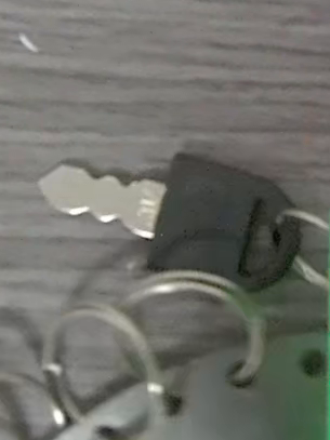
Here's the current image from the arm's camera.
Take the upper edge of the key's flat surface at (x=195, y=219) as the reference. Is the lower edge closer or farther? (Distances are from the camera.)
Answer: Farther.
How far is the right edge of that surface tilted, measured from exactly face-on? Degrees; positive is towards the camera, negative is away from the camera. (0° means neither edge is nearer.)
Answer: 8
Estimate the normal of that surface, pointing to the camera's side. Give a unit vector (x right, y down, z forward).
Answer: x=-0.17, y=0.16, z=-0.97
